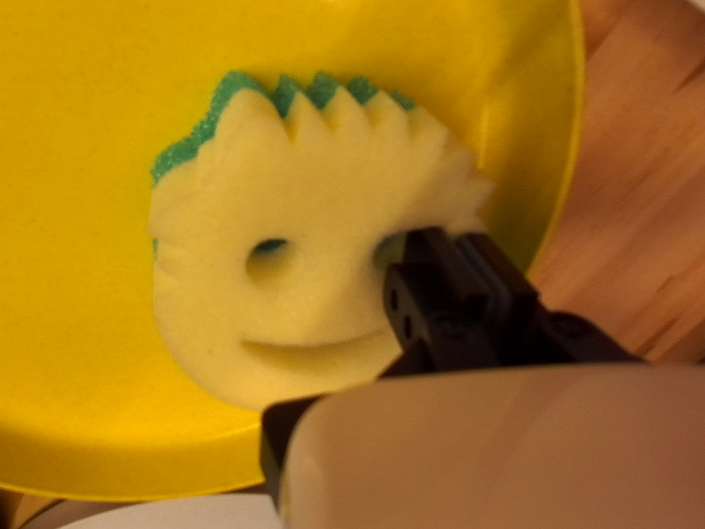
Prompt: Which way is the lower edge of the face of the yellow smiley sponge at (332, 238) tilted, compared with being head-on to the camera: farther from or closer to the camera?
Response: Farther

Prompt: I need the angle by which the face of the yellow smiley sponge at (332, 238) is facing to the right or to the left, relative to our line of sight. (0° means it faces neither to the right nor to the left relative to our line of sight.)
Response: Right by 18 degrees

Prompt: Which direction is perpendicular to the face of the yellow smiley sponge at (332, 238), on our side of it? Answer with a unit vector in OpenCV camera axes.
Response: [0.31, 0.45, -0.84]

